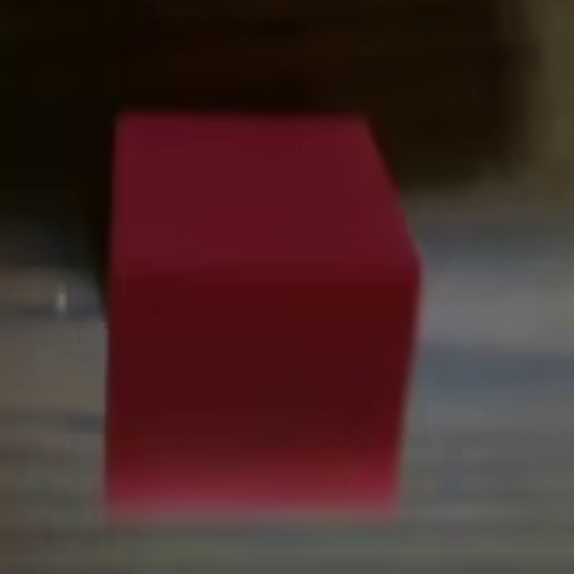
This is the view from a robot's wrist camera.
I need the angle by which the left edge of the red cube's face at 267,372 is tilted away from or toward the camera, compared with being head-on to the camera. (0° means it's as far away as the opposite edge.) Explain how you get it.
Normal (right, down, forward): [0.10, 0.48, -0.87]
Result: Toward by 6°.
